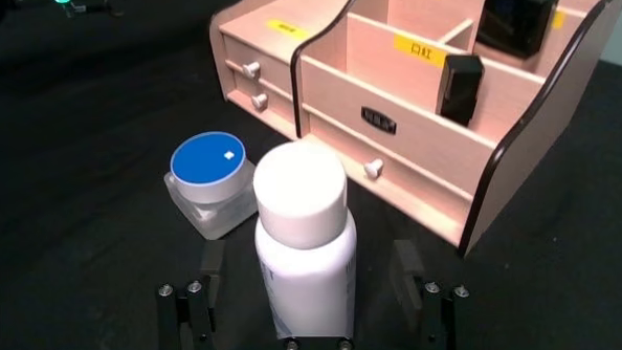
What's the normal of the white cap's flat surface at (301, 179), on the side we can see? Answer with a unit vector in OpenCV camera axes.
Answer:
x=-0.08, y=-0.54, z=-0.84
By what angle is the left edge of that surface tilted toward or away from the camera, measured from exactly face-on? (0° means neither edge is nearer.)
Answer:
Away from the camera by 7 degrees
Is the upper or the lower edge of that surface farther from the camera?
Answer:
The upper edge
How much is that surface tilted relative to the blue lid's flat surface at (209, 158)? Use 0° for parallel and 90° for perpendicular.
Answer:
10 degrees
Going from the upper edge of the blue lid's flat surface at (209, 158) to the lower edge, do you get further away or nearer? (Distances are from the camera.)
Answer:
Nearer
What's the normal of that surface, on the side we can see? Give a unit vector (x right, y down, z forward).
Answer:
x=-0.04, y=-0.67, z=-0.74
